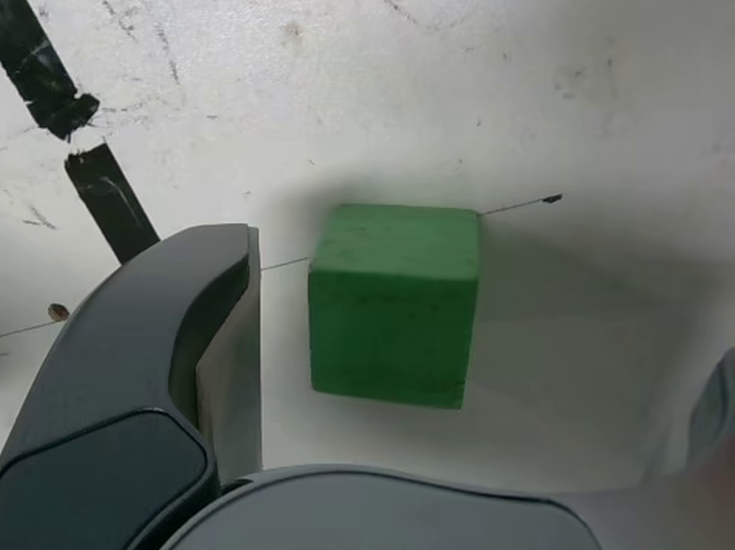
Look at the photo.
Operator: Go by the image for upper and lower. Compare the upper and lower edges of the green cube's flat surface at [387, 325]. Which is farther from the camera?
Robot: lower
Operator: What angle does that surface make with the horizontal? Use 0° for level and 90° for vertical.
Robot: 3 degrees
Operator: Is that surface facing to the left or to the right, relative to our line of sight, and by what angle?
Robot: 8 degrees left
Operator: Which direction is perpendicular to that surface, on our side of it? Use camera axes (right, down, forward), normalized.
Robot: (-0.14, 0.47, -0.87)
